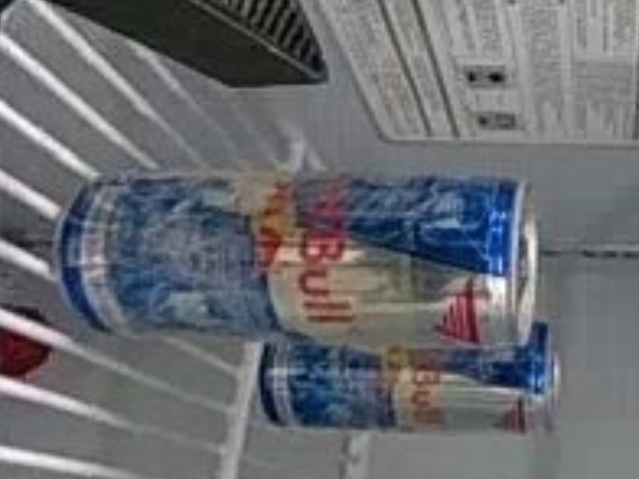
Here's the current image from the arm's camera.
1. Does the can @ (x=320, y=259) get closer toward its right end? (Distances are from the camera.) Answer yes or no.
Yes
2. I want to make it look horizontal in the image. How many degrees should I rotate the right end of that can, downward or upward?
Turn it up by 1°
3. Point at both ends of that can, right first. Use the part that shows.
(x=535, y=264) and (x=57, y=253)
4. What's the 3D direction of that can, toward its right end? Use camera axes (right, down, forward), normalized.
(0.91, 0.01, -0.42)
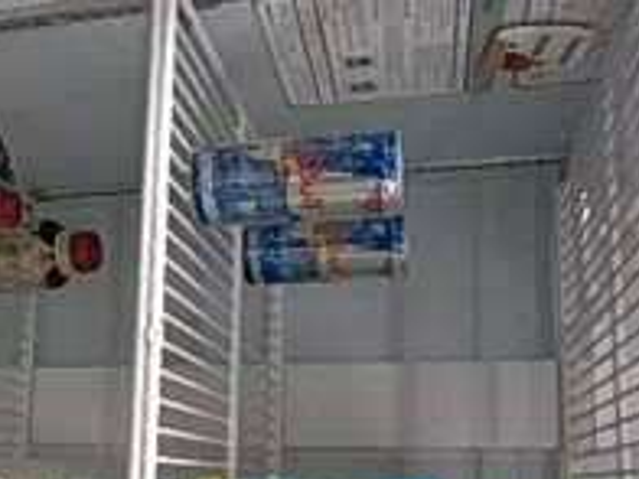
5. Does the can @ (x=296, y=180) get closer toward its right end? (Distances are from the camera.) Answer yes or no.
Yes
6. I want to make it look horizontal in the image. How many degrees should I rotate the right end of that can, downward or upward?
Turn it down by 5°
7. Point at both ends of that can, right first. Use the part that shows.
(x=401, y=170) and (x=193, y=189)
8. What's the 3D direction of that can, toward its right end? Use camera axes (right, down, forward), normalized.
(0.98, -0.06, -0.17)
